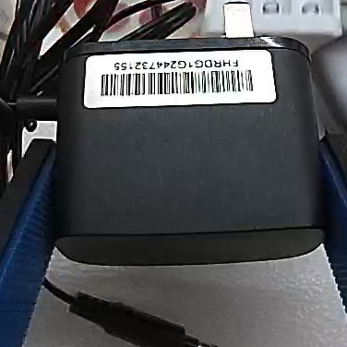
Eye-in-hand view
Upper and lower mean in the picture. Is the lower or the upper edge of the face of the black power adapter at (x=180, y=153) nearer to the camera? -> Lower
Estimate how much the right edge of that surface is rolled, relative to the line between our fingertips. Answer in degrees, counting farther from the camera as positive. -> -2
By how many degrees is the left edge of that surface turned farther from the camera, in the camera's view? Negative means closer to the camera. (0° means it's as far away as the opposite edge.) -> 3
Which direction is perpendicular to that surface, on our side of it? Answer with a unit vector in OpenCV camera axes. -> [-0.05, -0.27, -0.96]
